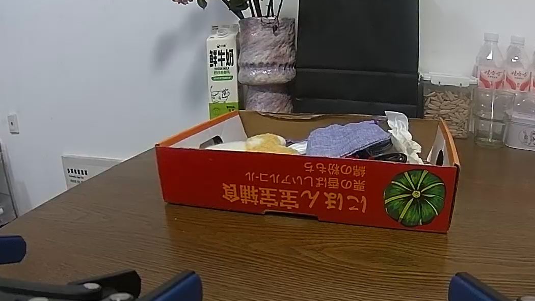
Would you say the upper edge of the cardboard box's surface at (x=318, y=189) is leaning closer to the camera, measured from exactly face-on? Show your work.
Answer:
Normal (right, down, forward): x=-0.35, y=0.31, z=-0.88
Result: Yes
